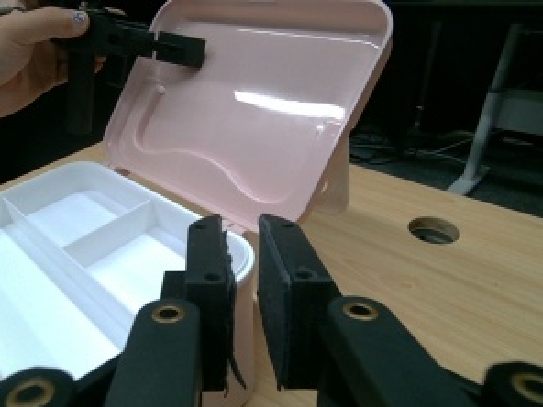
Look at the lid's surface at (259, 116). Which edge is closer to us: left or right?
the right edge

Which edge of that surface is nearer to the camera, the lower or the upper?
the lower edge

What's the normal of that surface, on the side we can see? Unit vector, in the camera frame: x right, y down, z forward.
(-0.45, -0.27, -0.85)

